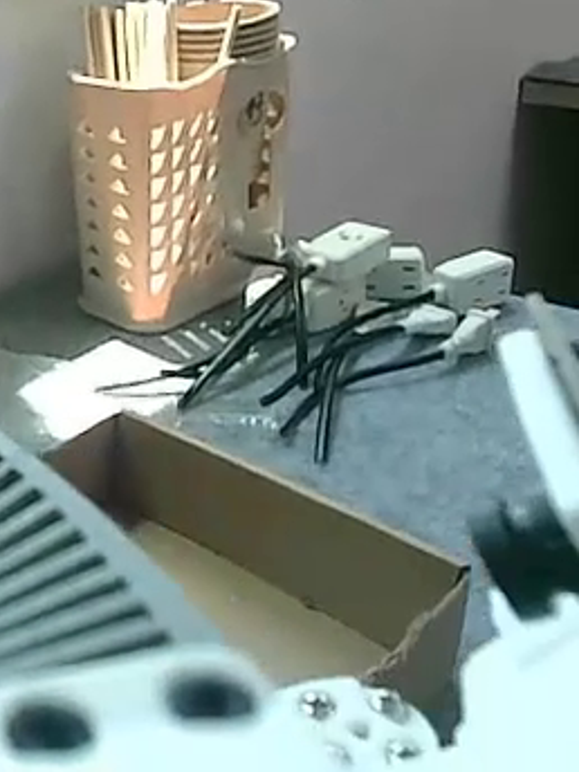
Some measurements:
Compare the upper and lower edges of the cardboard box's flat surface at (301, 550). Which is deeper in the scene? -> Lower.
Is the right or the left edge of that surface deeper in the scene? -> Left.
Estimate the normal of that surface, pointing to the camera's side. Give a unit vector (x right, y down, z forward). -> x=-0.54, y=0.36, z=-0.76
